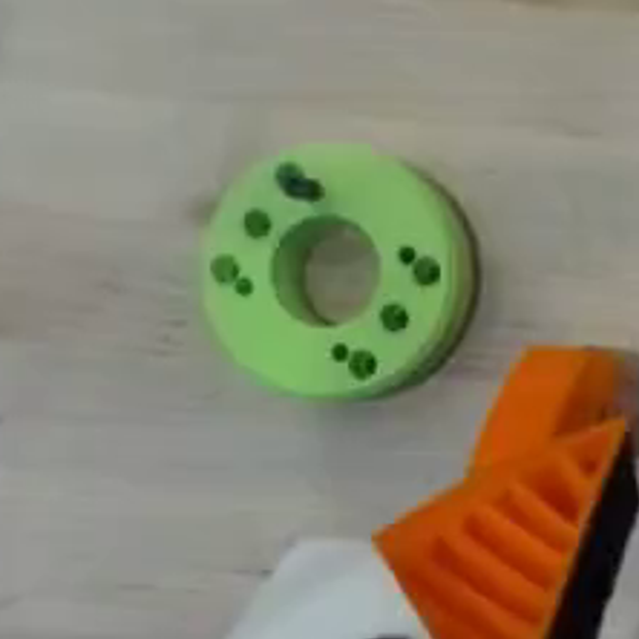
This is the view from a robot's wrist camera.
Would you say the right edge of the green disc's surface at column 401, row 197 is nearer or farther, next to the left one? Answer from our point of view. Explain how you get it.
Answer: Normal (right, down, forward): (-0.45, -0.08, -0.89)
Result: nearer
